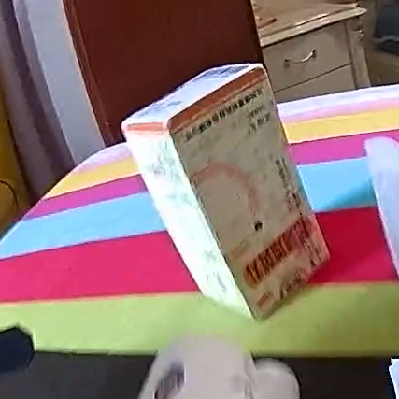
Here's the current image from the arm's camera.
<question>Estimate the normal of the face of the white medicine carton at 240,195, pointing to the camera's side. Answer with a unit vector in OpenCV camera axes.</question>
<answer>x=0.48, y=0.11, z=-0.87</answer>
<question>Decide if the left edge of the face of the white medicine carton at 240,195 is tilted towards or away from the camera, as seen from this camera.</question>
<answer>towards</answer>
